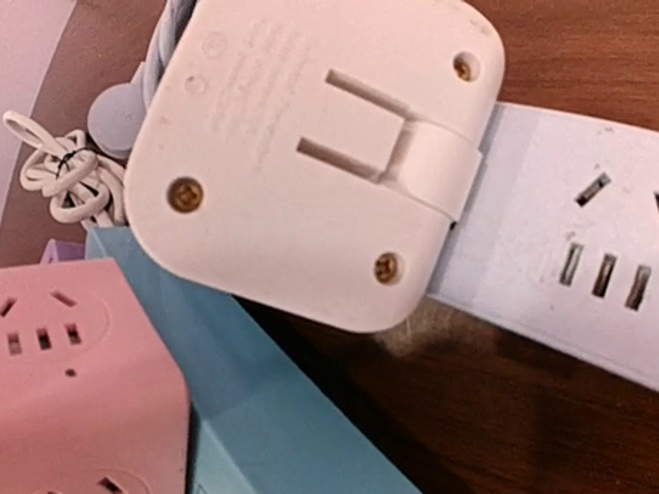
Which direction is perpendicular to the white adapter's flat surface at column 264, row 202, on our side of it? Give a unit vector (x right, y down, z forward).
x=0.24, y=0.07, z=-0.97
